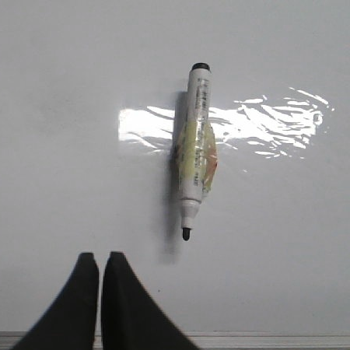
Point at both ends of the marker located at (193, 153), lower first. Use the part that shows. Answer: (186, 240) and (201, 63)
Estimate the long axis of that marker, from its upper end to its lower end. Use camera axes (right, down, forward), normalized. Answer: (-0.09, 0.94, -0.33)
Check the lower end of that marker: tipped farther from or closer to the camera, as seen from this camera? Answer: Closer.
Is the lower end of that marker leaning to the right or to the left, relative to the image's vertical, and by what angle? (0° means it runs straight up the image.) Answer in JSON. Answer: {"direction": "left", "degrees": 5}
